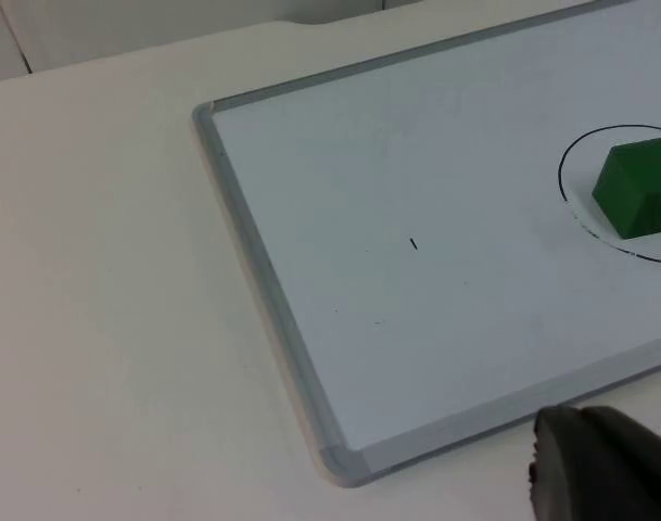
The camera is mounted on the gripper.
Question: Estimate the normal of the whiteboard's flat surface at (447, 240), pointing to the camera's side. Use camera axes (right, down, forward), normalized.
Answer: (-0.04, -0.65, -0.76)

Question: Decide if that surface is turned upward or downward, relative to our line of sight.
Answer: up

